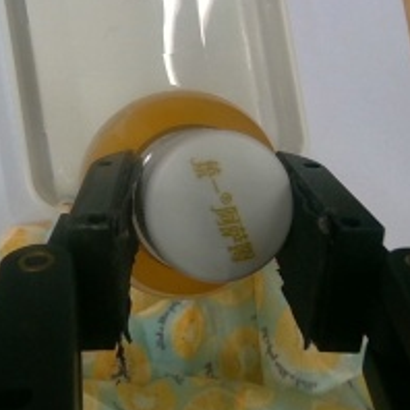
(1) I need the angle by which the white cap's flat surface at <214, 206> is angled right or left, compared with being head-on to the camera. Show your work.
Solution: Normal (right, down, forward): x=0.17, y=0.01, z=-0.99
Result: right by 11 degrees
